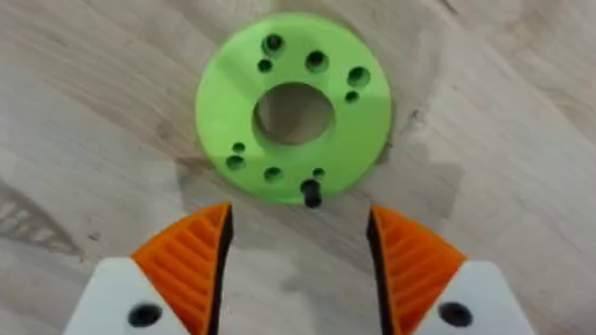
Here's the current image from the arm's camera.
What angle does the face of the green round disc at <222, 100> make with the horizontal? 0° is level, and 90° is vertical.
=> 4°
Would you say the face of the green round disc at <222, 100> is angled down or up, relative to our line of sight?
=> down
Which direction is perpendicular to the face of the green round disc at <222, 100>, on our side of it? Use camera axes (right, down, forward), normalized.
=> (0.08, 0.50, -0.86)
